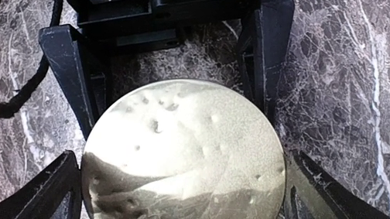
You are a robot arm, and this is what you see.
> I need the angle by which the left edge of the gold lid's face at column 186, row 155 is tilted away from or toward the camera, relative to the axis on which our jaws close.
away by 1°
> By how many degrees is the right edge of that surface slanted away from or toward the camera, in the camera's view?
0°
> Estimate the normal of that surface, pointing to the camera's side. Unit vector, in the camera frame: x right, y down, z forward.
(0.03, -0.19, -0.98)
